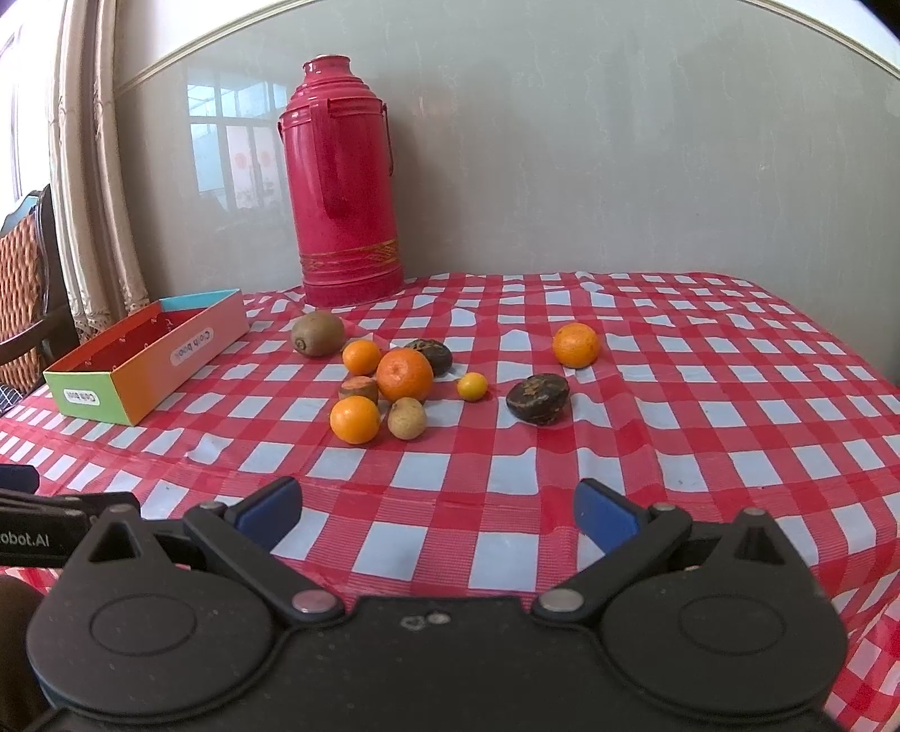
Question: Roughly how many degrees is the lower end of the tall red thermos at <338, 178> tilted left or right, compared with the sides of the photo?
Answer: 8 degrees right

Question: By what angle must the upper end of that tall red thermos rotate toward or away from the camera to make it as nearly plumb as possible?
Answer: turn it 1 degree away from the camera

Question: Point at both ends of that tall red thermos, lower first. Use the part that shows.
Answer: <358, 303> and <323, 55>

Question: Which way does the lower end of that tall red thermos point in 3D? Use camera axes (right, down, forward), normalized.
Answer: x=0.09, y=0.88, z=0.46

